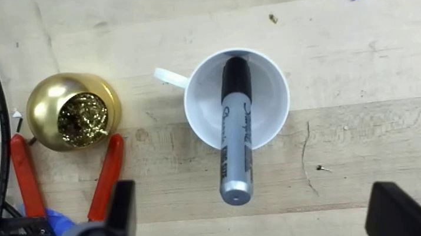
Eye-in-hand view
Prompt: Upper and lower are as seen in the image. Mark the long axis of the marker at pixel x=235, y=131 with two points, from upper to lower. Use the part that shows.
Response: x=236, y=57 and x=235, y=205

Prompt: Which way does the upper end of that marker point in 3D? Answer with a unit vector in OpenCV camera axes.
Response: (0.04, -0.69, 0.73)

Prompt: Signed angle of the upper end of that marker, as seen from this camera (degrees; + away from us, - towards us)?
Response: 46

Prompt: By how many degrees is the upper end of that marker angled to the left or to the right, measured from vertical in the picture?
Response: 0 deg

